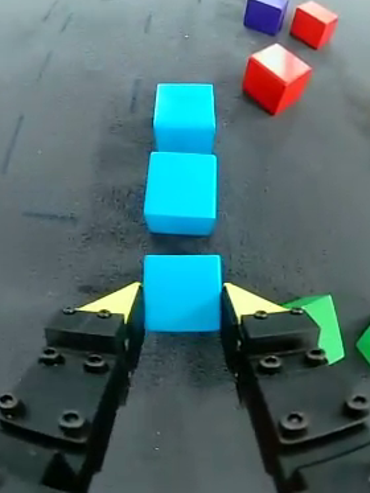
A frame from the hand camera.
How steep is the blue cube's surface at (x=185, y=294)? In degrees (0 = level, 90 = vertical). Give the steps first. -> Normal (right, down, forward): x=0.04, y=-0.28, z=-0.96
Up: x=0.00, y=-0.20, z=-0.98
Result: 5°.
